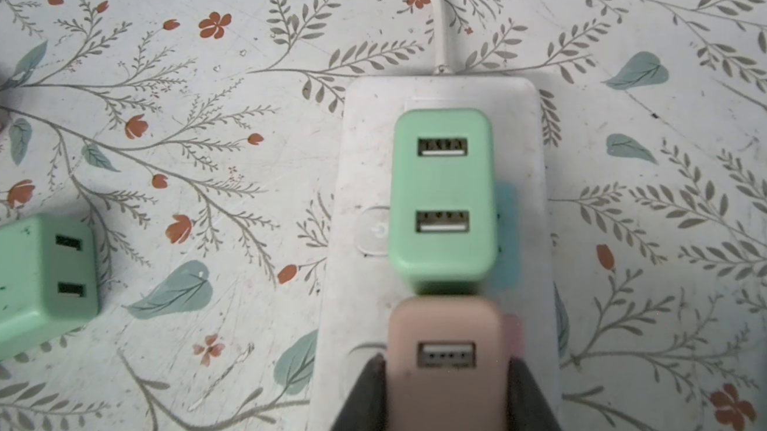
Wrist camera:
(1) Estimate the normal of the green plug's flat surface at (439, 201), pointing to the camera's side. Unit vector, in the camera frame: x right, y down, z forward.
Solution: x=-0.16, y=-0.25, z=-0.95
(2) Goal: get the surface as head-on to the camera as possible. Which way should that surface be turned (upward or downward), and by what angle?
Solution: Turn it 16° down
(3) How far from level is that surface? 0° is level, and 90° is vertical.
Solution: 1°
